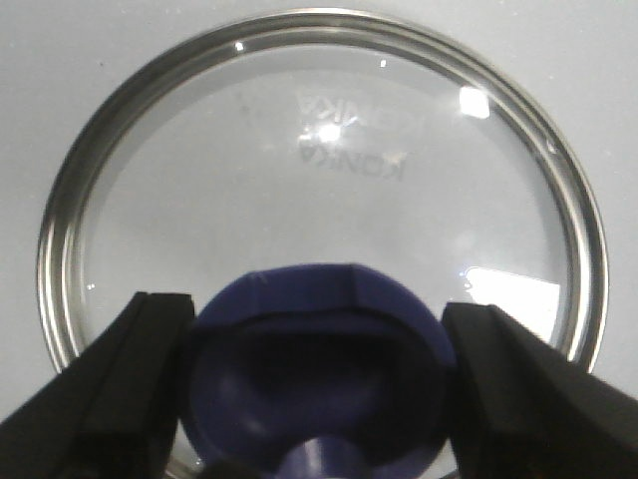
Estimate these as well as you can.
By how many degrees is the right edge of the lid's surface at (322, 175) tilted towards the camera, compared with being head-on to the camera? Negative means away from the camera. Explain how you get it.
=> Normal (right, down, forward): (-0.01, 0.24, -0.97)
Result: 0
